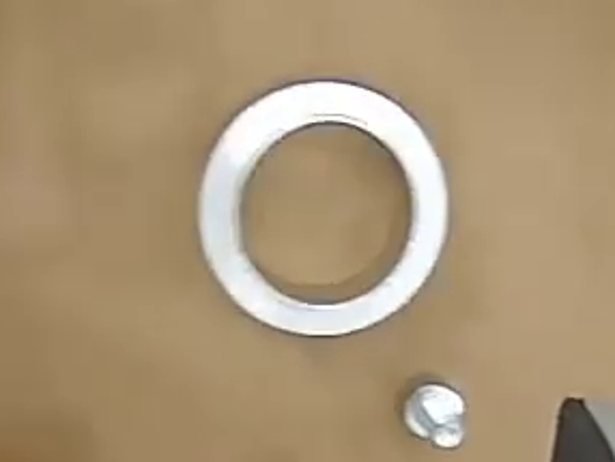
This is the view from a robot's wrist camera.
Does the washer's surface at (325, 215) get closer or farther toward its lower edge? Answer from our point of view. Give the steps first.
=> Normal (right, down, forward): x=0.09, y=0.19, z=-0.98
Result: farther
